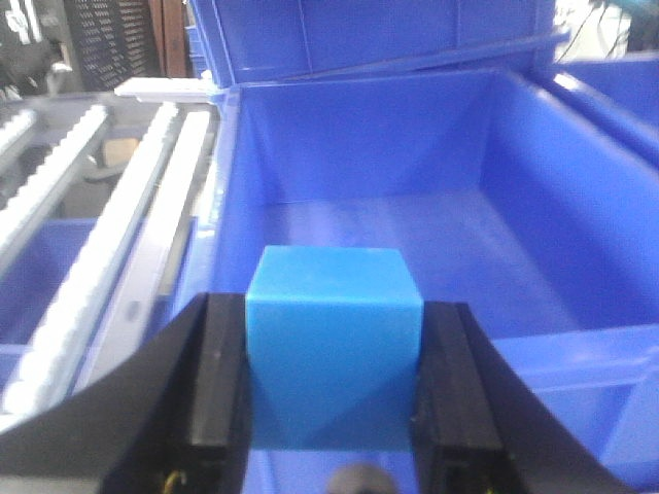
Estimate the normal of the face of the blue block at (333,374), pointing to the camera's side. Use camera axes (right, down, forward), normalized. [0.02, 0.40, -0.91]
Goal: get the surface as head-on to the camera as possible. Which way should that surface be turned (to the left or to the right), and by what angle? Turn it 2 degrees to the left.
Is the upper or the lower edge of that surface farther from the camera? The lower edge.
